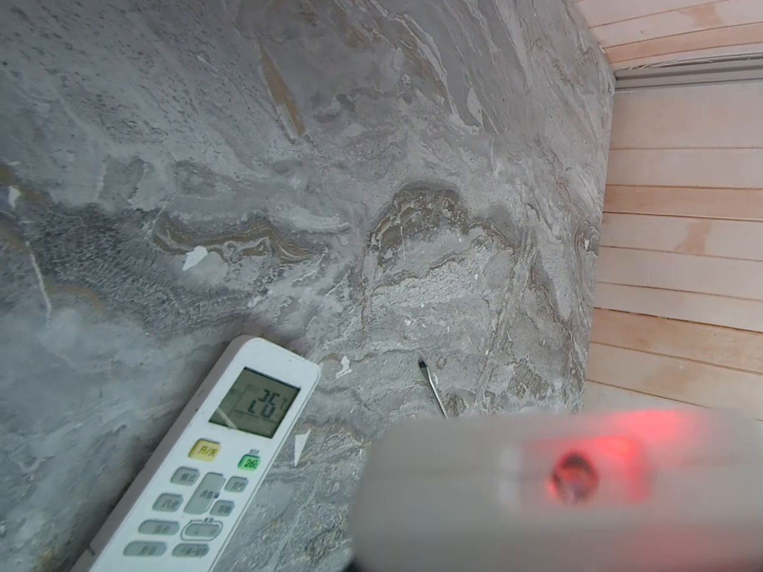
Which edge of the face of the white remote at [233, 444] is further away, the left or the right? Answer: right
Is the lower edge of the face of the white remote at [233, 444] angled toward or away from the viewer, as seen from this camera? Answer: away
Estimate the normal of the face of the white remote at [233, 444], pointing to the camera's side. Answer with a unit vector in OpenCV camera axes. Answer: [0.65, 0.14, -0.74]
